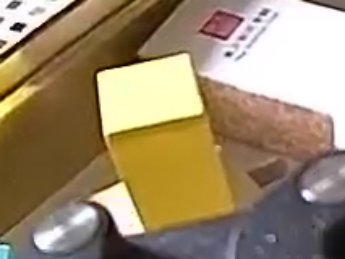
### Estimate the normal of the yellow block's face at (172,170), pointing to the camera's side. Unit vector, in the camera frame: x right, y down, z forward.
x=0.10, y=0.49, z=-0.86

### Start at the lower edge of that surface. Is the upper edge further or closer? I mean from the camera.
closer

